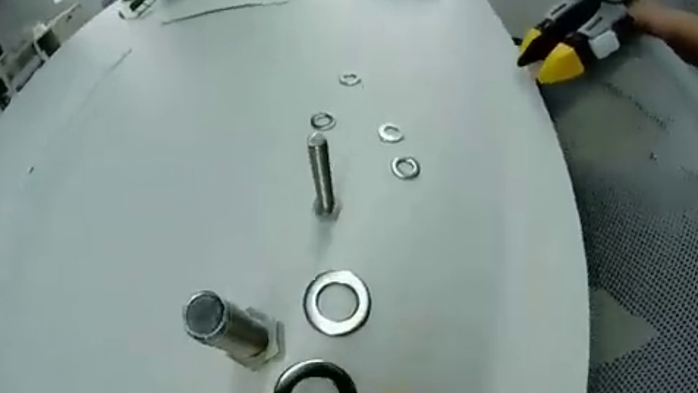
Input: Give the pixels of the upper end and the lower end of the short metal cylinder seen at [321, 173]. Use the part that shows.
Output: [315, 132] and [328, 215]
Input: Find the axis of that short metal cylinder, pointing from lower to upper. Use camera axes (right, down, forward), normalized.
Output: x=-0.02, y=-0.59, z=-0.81
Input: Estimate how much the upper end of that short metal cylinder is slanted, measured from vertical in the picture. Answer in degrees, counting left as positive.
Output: 9
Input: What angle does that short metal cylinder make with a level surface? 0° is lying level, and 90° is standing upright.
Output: 88 deg.
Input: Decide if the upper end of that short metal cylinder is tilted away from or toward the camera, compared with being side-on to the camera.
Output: Toward the camera.
